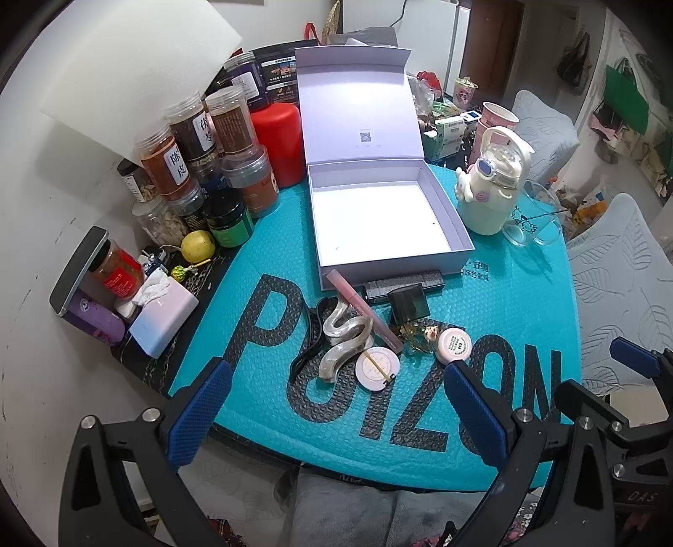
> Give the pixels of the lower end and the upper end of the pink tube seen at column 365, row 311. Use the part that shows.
column 401, row 351 and column 330, row 272
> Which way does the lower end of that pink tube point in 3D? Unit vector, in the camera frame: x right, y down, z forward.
[0.67, 0.74, -0.08]
